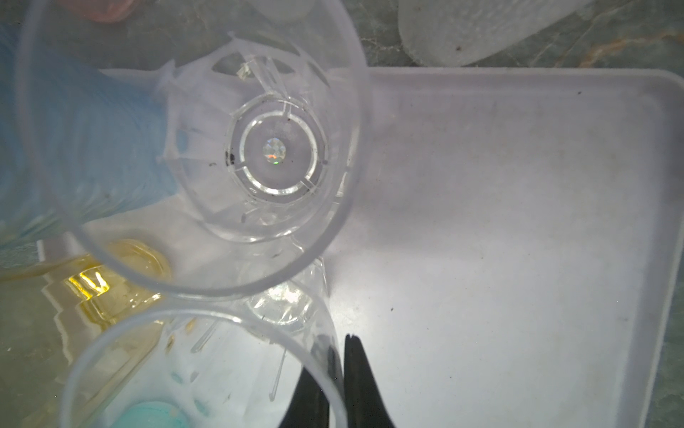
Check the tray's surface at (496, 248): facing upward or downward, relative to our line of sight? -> down
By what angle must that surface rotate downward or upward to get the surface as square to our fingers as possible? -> turn it down by 18°
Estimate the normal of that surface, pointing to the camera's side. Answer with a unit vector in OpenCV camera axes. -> [0.03, 0.15, -0.99]
